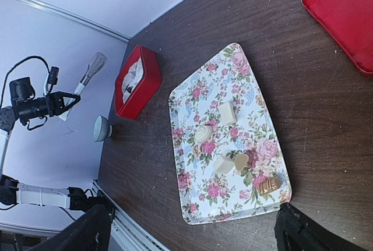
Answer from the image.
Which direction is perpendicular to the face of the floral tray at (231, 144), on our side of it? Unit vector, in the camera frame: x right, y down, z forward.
(-0.75, -0.20, -0.64)
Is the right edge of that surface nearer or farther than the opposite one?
nearer
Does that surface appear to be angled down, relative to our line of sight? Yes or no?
no
